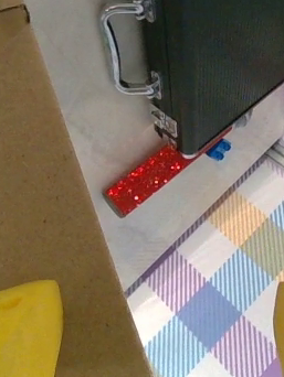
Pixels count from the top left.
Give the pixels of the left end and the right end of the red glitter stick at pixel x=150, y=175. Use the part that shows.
x=111, y=207 and x=188, y=145
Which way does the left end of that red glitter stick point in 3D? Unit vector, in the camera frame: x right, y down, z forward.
(-0.77, 0.62, -0.14)
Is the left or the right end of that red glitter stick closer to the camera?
the left end
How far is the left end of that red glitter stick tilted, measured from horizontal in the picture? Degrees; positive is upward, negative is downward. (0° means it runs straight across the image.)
-39
